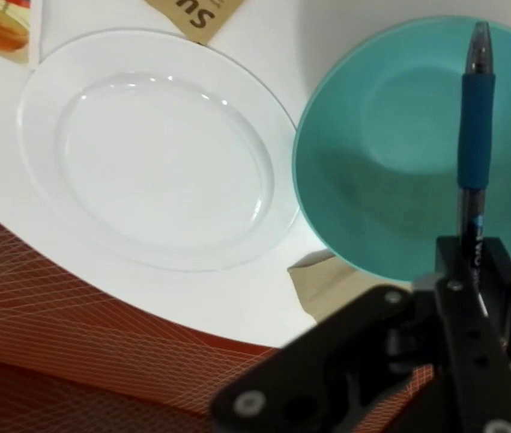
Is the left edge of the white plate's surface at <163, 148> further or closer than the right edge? further
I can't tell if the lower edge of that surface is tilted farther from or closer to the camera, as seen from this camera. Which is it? farther from the camera
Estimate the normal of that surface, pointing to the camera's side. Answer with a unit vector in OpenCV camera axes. x=-0.14, y=0.56, z=-0.82
